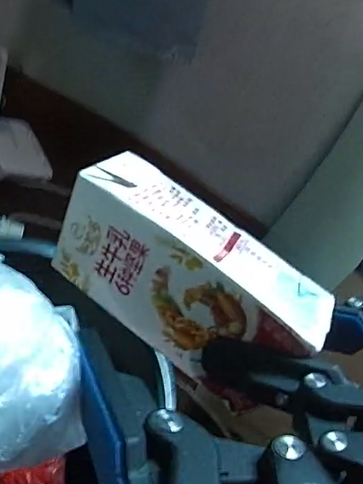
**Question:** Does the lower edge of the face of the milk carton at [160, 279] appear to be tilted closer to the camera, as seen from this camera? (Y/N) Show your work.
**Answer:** Normal (right, down, forward): (-0.41, 0.41, -0.81)
Result: N

